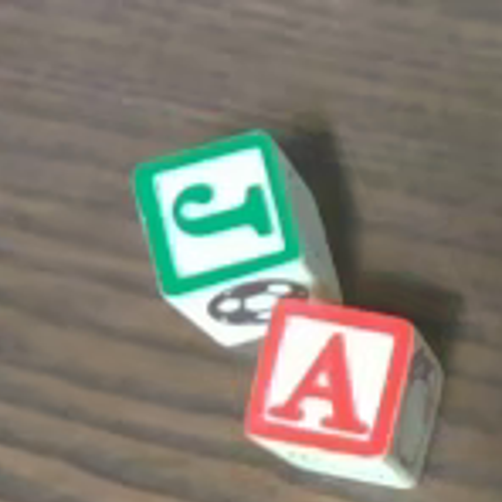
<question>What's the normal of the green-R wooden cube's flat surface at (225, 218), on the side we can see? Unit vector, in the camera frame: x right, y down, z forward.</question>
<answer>(-0.36, -0.38, -0.86)</answer>
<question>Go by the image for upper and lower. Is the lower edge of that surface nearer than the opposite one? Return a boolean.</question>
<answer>True</answer>
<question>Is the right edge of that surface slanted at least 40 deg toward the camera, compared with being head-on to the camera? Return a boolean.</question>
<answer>False</answer>
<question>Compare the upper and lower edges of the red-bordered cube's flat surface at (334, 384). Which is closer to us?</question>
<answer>Lower</answer>
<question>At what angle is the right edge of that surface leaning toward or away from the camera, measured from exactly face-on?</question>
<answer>Toward by 17 deg</answer>
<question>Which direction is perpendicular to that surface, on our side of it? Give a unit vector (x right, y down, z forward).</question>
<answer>(-0.33, -0.37, -0.87)</answer>
